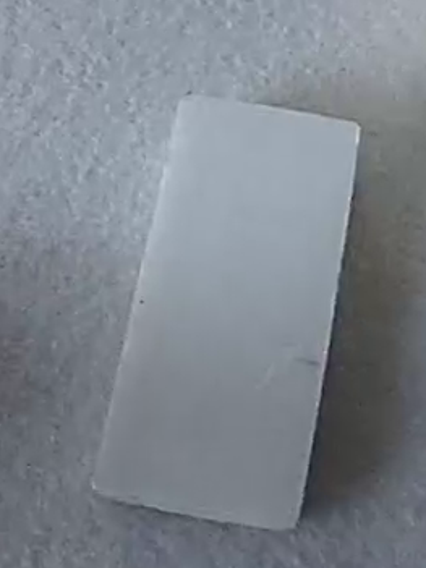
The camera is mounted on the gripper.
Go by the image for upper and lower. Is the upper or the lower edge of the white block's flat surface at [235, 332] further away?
Upper.
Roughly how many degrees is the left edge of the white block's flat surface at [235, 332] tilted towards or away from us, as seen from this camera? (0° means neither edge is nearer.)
5° towards.
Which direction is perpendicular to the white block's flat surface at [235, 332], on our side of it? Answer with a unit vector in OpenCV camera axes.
(0.06, -0.24, -0.97)
